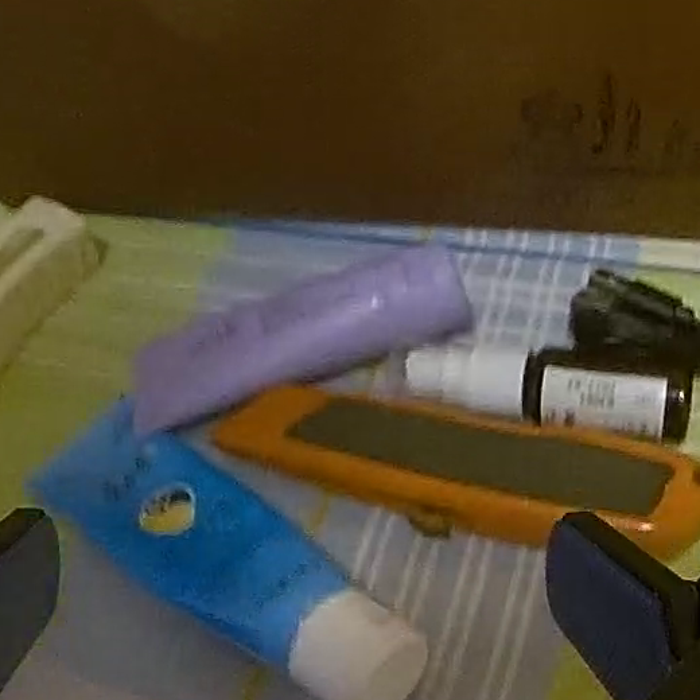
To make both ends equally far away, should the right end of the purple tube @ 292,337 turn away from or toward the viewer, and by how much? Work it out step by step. Ends: right 460,277; left 123,396
Axis, left to right (right, down, forward): x=0.93, y=-0.33, z=-0.16
Result: Turn it 12 deg away from the viewer.
